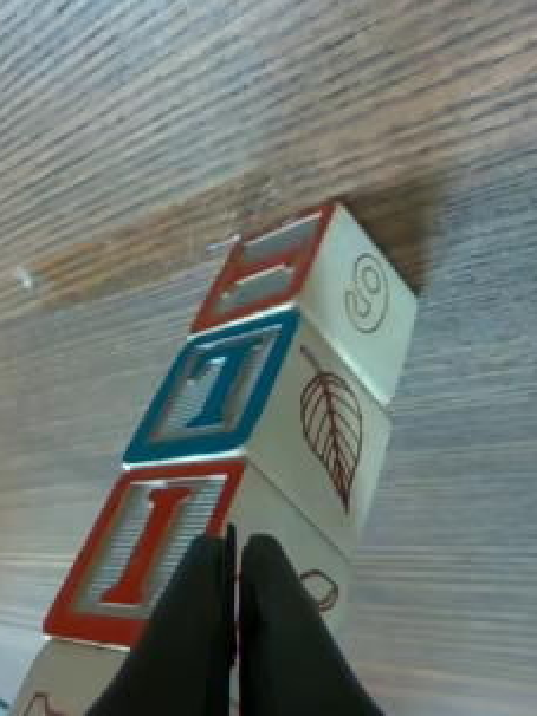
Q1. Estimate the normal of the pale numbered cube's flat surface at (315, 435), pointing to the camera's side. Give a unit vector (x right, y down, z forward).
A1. [0.74, -0.18, -0.64]

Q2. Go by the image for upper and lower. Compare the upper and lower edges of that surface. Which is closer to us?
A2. The lower edge.

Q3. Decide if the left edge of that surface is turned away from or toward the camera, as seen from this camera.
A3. Toward the camera.

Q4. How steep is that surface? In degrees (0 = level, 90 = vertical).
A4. 90 degrees.

